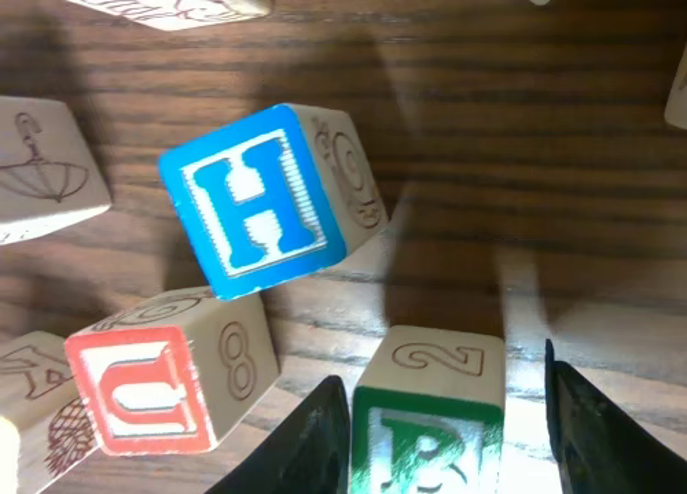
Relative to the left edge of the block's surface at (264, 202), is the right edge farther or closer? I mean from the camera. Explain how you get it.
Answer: Normal (right, down, forward): [-0.34, 0.22, -0.91]
Result: closer
